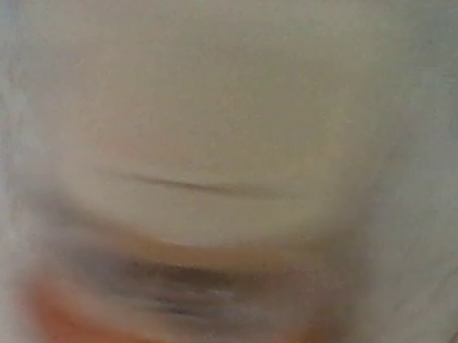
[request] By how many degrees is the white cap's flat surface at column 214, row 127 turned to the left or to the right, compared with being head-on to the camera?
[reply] to the left by 22 degrees
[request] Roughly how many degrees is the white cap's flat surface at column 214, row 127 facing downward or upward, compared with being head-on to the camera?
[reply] downward by 25 degrees
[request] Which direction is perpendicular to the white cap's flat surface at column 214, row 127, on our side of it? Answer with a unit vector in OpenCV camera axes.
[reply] (-0.32, 0.45, -0.83)
